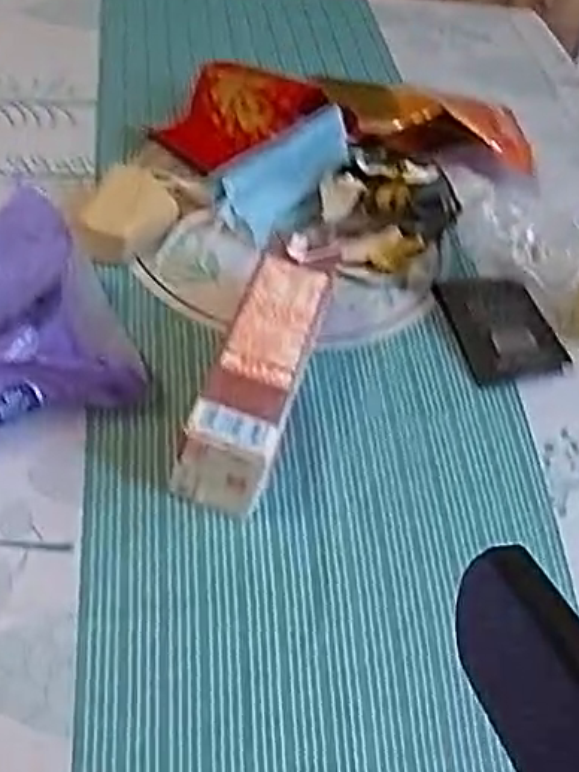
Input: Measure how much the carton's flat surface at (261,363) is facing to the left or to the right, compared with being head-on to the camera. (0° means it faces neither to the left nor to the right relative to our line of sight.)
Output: to the right by 14°
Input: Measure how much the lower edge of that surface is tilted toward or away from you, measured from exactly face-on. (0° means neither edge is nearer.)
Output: toward me by 39°
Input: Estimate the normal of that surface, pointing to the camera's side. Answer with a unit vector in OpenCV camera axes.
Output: [0.21, -0.60, -0.77]
